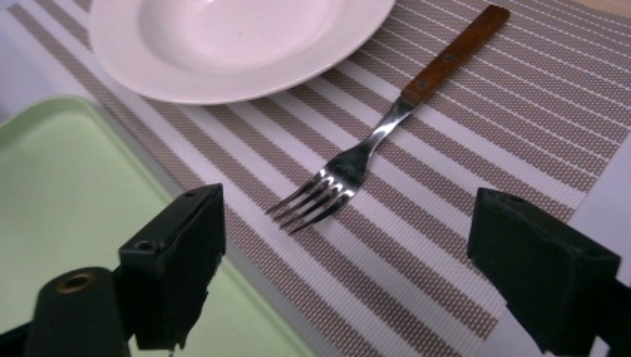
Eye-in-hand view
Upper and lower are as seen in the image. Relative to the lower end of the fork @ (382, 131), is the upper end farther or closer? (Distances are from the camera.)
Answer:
Farther
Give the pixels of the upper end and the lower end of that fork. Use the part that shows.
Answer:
(502, 5) and (285, 232)
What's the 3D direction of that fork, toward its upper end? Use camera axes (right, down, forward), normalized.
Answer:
x=0.69, y=-0.71, z=0.14
